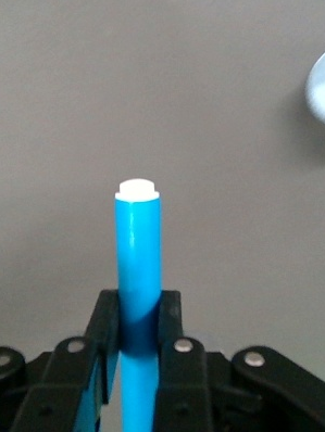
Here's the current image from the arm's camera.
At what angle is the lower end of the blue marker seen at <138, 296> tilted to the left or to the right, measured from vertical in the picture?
0°.
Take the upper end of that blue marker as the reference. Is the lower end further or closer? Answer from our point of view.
Further.
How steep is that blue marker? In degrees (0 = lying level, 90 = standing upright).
7°.
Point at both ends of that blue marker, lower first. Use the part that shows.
<137, 431> and <139, 179>
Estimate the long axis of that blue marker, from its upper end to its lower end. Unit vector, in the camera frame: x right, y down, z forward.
(-0.02, 0.97, 0.26)
